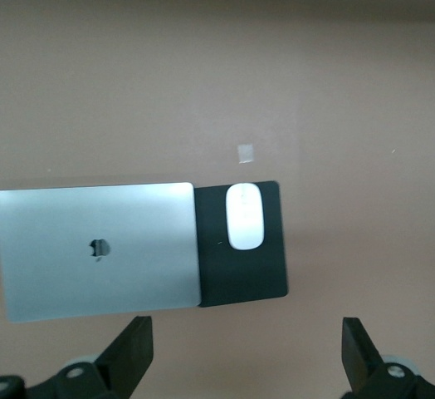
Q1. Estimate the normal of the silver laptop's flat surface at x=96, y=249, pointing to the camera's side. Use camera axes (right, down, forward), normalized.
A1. [-0.02, 0.06, -1.00]

